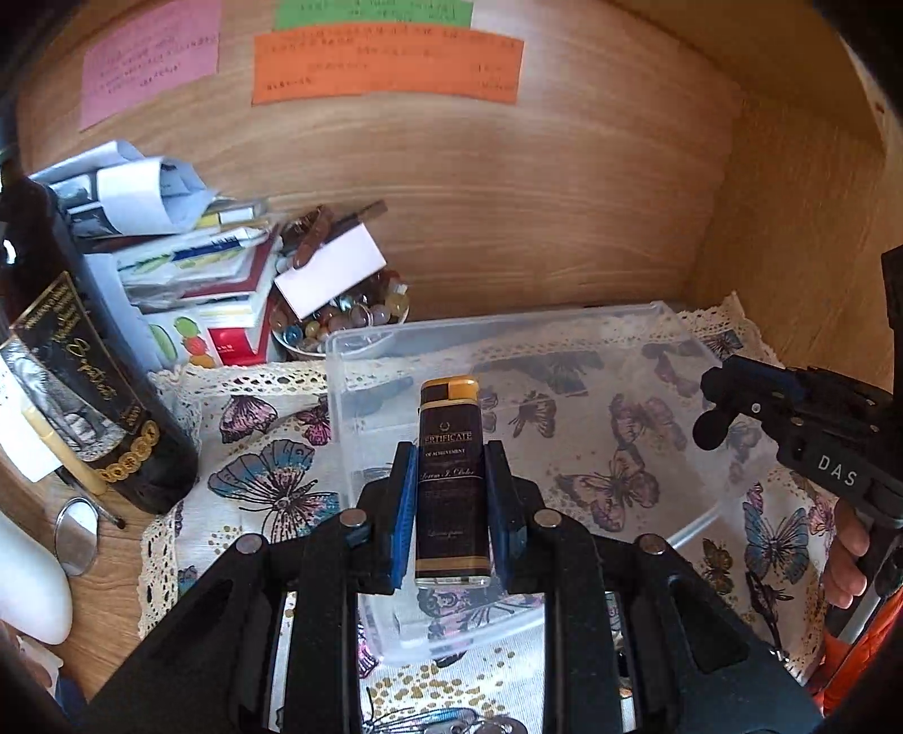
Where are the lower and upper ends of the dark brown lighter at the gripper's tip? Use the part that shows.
column 453, row 585 and column 450, row 376

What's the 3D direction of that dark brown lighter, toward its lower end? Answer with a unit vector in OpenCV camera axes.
(0.01, 0.69, -0.73)

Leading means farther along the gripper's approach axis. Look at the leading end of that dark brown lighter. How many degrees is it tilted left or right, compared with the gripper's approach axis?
Left by 1°.

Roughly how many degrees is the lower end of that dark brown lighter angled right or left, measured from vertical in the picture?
Right by 1°.

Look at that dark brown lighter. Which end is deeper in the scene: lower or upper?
Upper.

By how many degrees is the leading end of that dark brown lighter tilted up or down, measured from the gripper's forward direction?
Up by 28°.

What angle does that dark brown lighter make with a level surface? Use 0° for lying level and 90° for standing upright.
1°.

